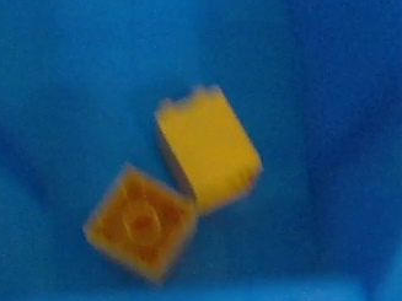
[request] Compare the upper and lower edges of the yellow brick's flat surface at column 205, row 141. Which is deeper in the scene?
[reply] The upper edge.
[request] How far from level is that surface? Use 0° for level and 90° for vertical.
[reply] 2 degrees.
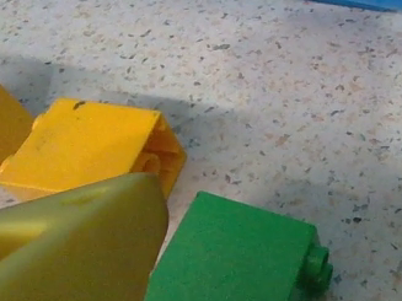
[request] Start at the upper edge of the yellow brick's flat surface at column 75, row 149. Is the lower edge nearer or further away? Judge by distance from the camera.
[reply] Nearer.
